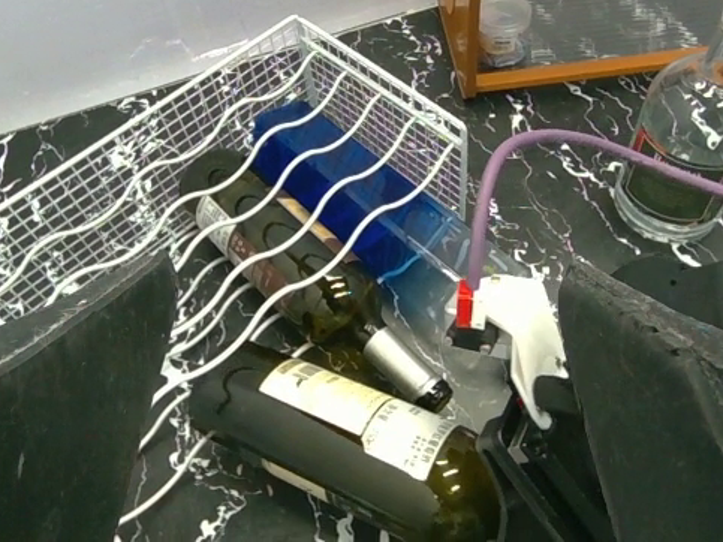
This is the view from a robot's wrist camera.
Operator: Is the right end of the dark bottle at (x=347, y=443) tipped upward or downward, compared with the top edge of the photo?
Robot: down
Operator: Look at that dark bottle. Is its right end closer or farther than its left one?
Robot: closer
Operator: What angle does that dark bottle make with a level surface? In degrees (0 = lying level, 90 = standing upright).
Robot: 8 degrees
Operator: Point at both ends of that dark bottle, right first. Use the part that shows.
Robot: (x=503, y=516) and (x=200, y=373)
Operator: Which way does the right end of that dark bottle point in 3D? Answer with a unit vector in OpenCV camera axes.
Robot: x=0.86, y=0.29, z=-0.41
